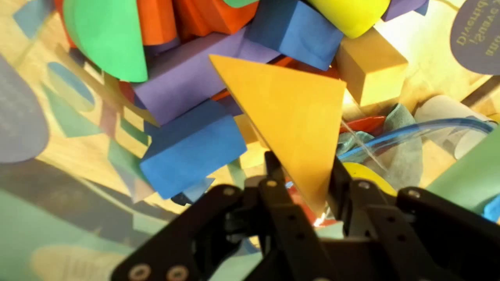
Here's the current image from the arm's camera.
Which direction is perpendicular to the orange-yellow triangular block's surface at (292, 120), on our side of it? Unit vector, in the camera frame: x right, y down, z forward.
(0.07, -0.23, -0.97)
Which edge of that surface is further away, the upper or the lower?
the upper edge
